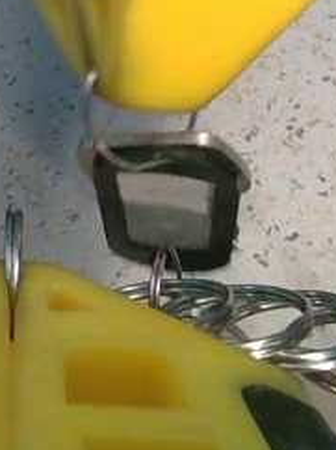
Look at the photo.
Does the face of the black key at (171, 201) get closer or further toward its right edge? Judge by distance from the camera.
closer

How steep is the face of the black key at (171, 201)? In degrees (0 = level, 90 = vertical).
86°

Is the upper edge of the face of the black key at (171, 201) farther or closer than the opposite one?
closer

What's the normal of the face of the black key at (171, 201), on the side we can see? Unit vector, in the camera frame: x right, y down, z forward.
(-0.13, 0.87, -0.48)

